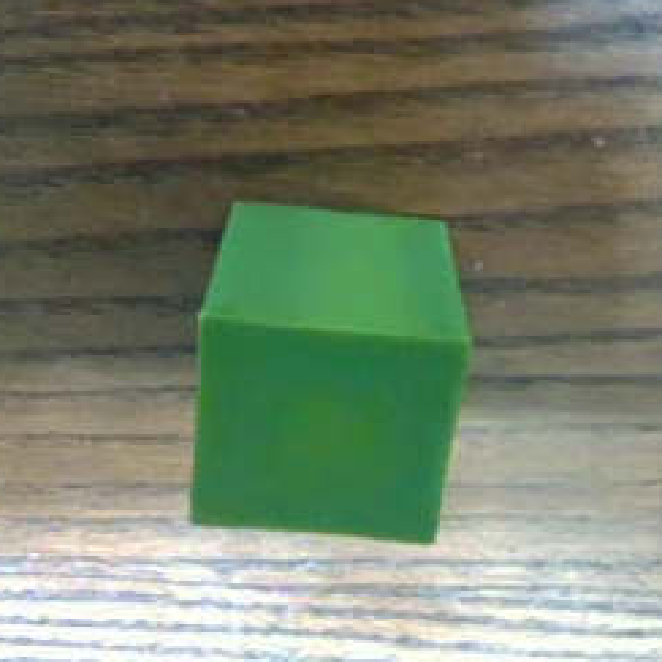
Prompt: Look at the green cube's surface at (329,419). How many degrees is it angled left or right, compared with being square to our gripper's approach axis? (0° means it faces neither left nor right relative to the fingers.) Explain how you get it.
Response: Normal (right, down, forward): (-0.02, 0.48, -0.88)
Fingers: (0.06, -0.69, 0.72)
Result: 3 deg right

